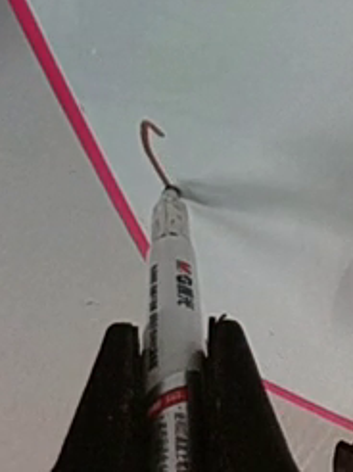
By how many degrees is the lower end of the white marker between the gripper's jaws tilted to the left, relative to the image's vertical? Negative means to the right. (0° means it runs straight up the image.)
1
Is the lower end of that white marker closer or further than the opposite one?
Closer
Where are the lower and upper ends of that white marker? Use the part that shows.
(171, 471) and (175, 187)
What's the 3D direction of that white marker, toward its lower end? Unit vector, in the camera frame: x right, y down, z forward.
x=0.00, y=0.47, z=-0.88
